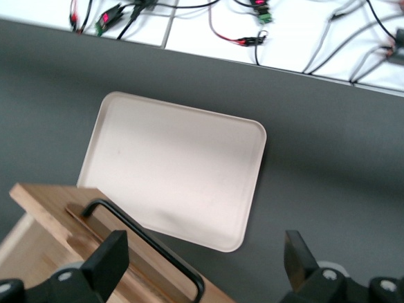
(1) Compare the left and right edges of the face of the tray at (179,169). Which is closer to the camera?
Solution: right
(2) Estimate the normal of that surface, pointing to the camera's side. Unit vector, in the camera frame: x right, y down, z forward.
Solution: (-0.21, -0.12, -0.97)
